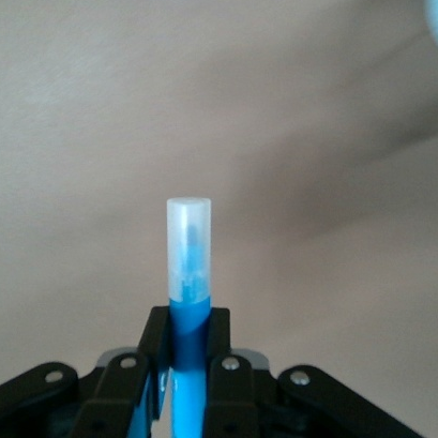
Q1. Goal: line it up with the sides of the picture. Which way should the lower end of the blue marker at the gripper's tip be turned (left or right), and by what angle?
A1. 0°

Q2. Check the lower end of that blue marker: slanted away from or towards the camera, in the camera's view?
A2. Away

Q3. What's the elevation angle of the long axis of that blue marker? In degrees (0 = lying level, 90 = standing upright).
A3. 12°

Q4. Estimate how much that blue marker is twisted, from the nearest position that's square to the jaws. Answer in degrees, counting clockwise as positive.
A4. 1

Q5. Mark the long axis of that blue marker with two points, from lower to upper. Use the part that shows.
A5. (189,437) and (190,198)

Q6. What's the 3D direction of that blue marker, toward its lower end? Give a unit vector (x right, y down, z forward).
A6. [-0.01, 0.98, 0.17]

